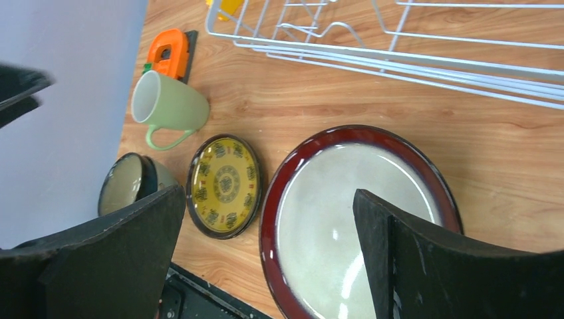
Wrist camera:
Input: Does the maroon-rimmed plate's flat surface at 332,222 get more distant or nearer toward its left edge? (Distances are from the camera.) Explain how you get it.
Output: Normal (right, down, forward): x=-0.68, y=-0.16, z=-0.72
Result: more distant
